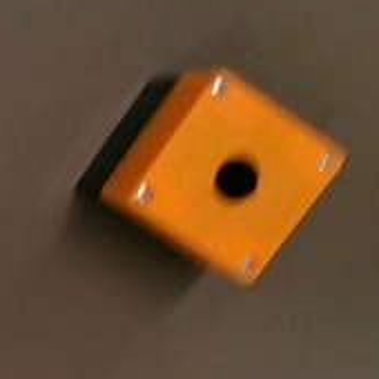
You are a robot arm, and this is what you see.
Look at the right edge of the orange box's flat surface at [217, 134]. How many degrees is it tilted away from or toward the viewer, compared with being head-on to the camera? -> 30 degrees away.
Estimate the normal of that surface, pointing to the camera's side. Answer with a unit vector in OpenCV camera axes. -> x=0.48, y=0.10, z=-0.87
